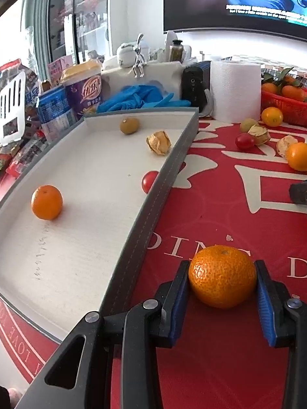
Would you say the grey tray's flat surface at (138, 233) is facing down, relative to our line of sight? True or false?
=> True
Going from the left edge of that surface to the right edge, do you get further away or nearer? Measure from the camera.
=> Further away
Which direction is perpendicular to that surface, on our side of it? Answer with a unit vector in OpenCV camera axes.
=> [0.93, 0.14, -0.34]
